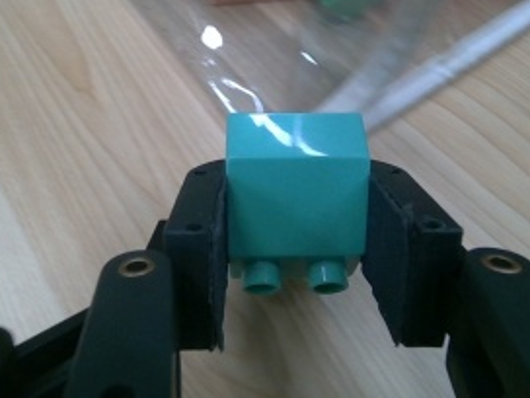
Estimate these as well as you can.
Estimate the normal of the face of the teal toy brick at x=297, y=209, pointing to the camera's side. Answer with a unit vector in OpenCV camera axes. [0.02, 0.13, -0.99]
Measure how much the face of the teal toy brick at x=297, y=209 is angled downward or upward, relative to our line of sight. downward by 9 degrees
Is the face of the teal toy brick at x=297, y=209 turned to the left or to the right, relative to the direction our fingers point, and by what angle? 0 degrees
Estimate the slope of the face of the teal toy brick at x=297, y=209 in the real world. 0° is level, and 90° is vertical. 35 degrees
